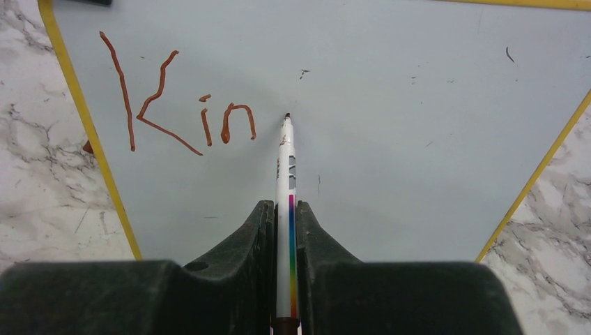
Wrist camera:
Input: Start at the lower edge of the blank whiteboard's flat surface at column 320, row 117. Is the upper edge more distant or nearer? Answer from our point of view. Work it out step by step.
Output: Normal (right, down, forward): x=0.09, y=0.58, z=-0.81
Result: Nearer.
